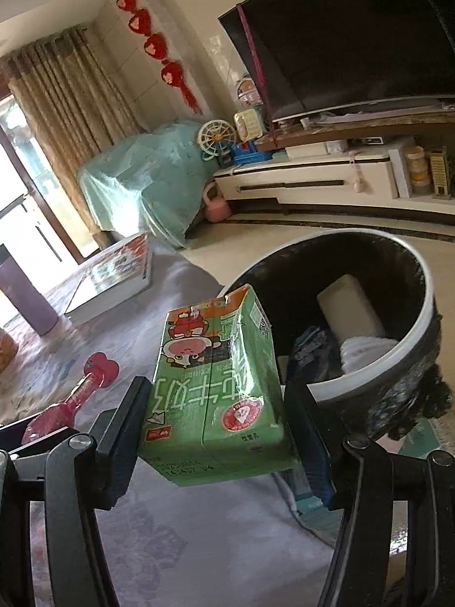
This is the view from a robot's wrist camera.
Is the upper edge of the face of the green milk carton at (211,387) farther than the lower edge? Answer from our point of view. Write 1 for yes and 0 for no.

1

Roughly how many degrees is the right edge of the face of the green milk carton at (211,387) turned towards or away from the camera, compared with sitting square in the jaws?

20 degrees towards

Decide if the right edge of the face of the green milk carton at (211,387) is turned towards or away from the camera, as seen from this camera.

towards

